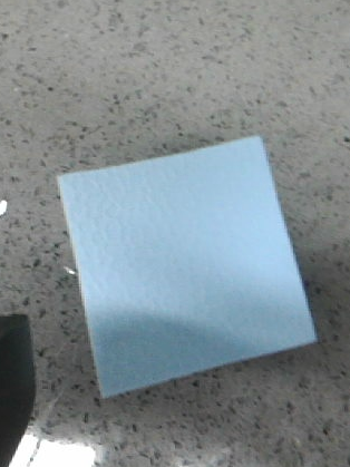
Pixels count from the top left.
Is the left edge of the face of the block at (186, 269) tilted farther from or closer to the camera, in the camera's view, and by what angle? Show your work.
Normal (right, down, forward): (0.06, -0.17, -0.98)
Result: Closer by 4 degrees.
